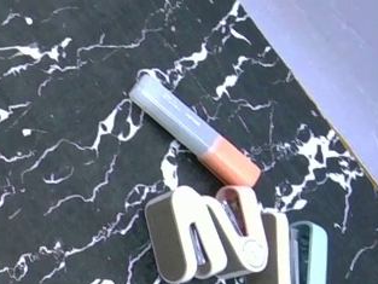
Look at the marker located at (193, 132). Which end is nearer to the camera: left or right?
left

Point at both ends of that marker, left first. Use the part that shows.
(135, 82) and (253, 184)

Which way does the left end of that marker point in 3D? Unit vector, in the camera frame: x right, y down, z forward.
[-0.70, -0.67, -0.24]

